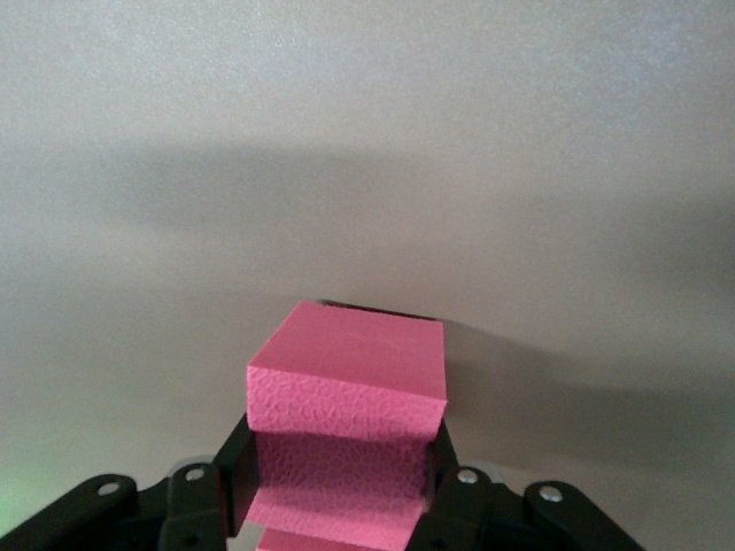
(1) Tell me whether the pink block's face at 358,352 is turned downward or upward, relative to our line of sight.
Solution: up
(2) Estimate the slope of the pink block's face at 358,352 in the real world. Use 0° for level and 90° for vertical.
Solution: 87°
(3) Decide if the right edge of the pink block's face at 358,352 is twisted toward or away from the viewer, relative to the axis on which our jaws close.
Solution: away
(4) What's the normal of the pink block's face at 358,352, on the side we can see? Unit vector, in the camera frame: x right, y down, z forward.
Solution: [0.14, -0.94, -0.31]
